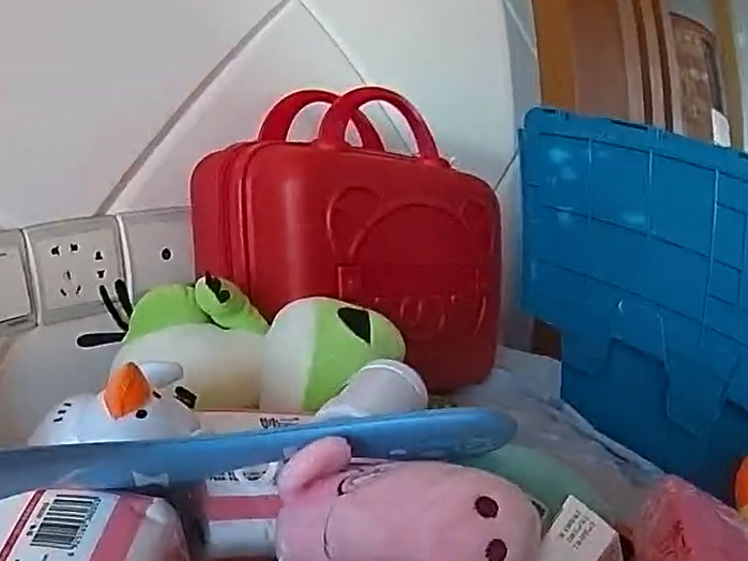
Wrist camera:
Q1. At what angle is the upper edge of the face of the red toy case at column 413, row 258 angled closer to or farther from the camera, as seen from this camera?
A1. 7° closer

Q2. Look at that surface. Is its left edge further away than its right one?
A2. No

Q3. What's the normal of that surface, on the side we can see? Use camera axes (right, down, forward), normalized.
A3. [0.73, 0.09, -0.68]

